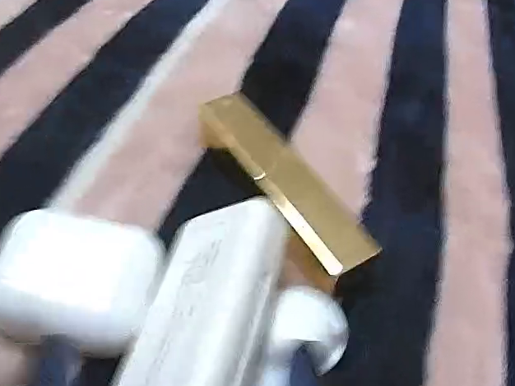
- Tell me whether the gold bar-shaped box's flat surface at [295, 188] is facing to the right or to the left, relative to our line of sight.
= Right.
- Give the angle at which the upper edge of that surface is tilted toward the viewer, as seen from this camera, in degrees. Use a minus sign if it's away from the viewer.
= -44
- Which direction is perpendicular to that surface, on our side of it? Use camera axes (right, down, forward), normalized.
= (0.13, -0.68, -0.73)
